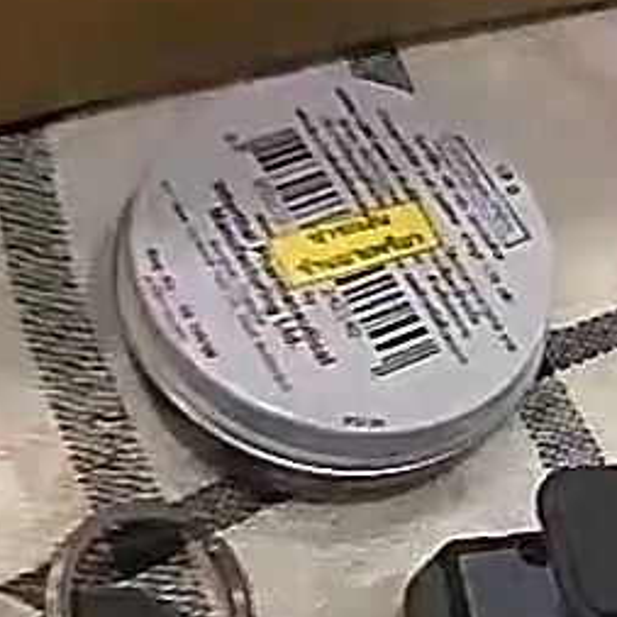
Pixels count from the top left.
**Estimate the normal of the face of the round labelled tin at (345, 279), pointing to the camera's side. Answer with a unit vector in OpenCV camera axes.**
x=0.17, y=-0.50, z=-0.85

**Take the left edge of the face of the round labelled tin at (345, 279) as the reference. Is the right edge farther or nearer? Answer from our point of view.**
Farther.

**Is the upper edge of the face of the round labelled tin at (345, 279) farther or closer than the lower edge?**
Farther.

